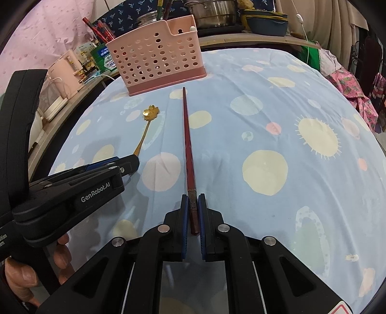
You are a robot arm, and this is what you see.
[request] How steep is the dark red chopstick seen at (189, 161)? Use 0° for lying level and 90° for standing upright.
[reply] 1°.
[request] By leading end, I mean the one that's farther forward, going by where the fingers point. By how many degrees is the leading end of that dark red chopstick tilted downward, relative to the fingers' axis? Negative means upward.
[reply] -38
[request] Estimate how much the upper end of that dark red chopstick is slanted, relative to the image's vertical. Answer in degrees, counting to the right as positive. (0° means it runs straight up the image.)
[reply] -5
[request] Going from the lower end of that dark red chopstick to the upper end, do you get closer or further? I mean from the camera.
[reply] Further.
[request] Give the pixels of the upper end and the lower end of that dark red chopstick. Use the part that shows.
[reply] (183, 87) and (196, 235)
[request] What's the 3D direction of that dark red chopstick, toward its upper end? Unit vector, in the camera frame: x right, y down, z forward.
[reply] (-0.08, -0.77, 0.63)
